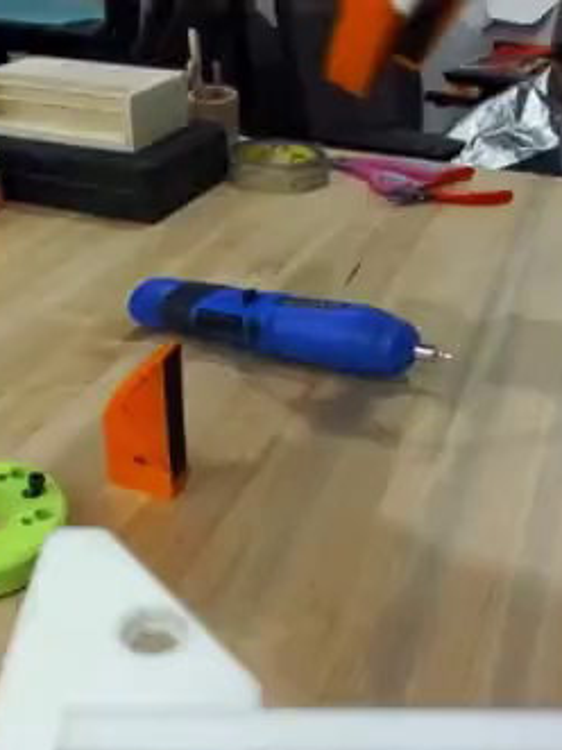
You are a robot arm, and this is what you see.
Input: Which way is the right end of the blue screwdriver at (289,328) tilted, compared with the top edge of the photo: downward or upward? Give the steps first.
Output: Ends: right (448,360); left (130,297)
Result: downward
